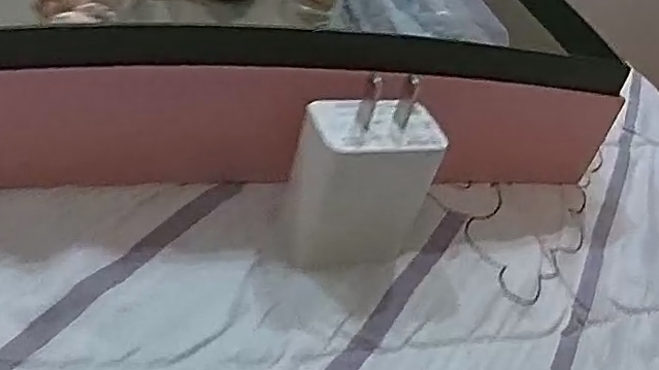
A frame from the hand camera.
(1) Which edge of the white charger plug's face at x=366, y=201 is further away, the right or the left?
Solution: the right edge
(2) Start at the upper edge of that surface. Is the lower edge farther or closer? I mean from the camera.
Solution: farther
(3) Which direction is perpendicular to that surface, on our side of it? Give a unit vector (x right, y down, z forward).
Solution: [0.27, 0.65, -0.71]
